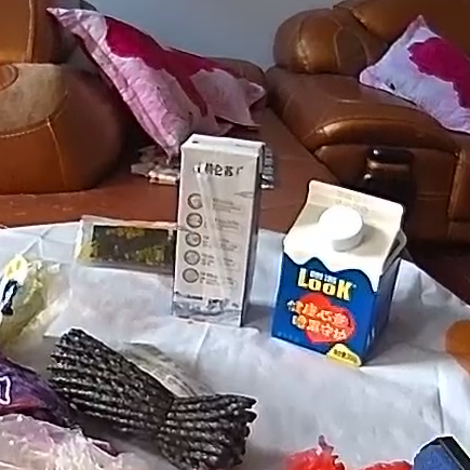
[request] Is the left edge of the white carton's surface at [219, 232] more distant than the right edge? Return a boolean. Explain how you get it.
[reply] Normal (right, down, forward): x=-0.16, y=0.34, z=-0.93
Result: True
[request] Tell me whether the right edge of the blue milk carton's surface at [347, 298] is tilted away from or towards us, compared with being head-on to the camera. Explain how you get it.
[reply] Normal (right, down, forward): x=-0.44, y=0.28, z=-0.85
Result: Towards.
